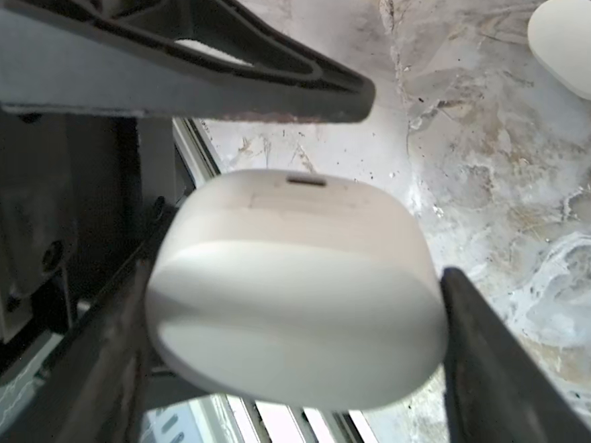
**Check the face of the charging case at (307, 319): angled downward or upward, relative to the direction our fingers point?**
Up

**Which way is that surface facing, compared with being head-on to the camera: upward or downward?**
Down

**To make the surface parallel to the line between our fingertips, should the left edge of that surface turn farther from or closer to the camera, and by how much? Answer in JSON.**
{"turn": "closer", "degrees": 5}

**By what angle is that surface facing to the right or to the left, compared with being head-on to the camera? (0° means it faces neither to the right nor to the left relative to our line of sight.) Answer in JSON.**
{"direction": "left", "degrees": 5}

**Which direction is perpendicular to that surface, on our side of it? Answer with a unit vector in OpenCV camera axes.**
[-0.07, 0.62, -0.78]

